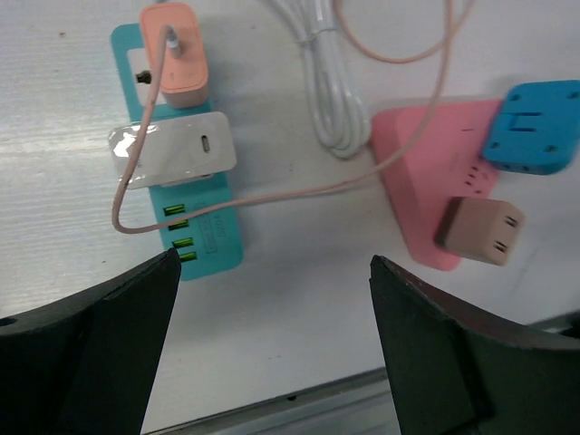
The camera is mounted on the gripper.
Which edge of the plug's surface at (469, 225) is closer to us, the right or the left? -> the right edge
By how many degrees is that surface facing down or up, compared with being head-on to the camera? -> up by 27°
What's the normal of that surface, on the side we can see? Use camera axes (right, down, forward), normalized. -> (-0.80, -0.40, -0.45)
